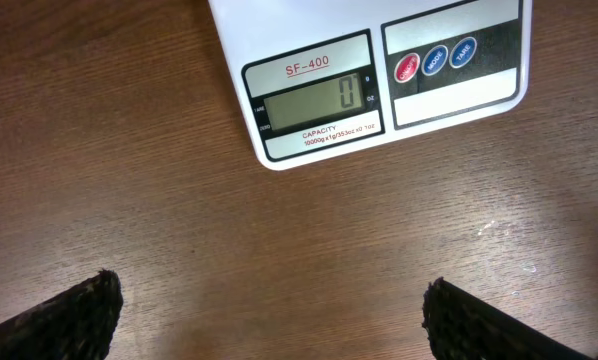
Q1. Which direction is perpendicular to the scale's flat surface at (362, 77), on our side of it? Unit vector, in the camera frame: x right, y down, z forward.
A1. [0.07, 0.39, -0.92]

